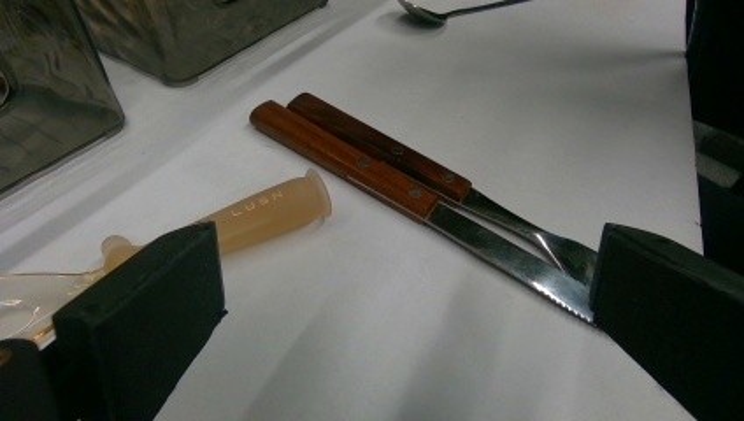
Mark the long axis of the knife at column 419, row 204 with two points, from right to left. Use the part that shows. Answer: column 599, row 310 and column 255, row 107
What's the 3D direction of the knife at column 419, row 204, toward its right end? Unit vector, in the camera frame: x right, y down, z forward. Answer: x=0.83, y=0.51, z=-0.23
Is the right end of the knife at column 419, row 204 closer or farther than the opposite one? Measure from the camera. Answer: closer
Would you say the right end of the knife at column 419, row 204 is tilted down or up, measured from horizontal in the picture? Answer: down
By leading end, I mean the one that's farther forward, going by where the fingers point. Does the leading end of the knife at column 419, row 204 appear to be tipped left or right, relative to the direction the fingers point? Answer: left
